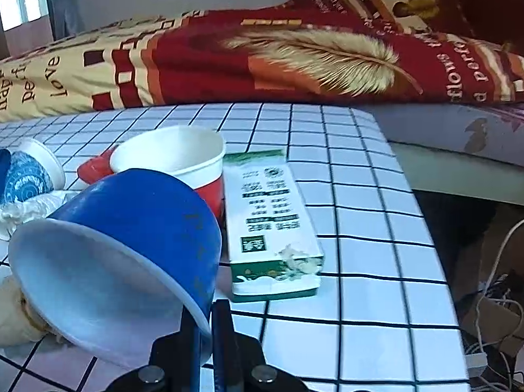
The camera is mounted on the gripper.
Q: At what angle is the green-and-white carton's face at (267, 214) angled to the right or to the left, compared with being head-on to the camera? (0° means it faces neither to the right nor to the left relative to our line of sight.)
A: 2 deg right
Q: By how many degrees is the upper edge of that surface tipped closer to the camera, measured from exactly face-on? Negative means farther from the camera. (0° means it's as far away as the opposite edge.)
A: -51
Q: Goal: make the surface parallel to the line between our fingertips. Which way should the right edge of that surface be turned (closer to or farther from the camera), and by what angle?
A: turn it 6 deg farther from the camera
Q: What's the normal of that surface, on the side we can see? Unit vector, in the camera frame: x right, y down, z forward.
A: (0.01, -0.81, -0.58)
